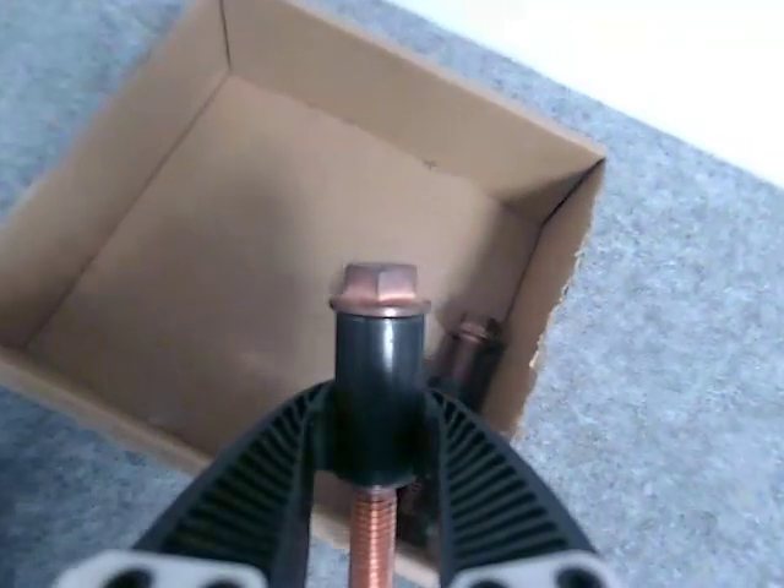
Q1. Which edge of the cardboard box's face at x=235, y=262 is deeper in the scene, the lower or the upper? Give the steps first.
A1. Normal (right, down, forward): x=0.14, y=-0.33, z=-0.93
Result: upper

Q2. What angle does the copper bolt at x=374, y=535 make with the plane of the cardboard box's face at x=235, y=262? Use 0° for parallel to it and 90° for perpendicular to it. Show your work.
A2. Ends: upper x=377, y=486; lower x=371, y=587
Axis, lower to upper (right, down, forward): x=0.05, y=-1.00, z=-0.06
Other normal: x=0.14, y=-0.33, z=-0.93
Result: 23 degrees

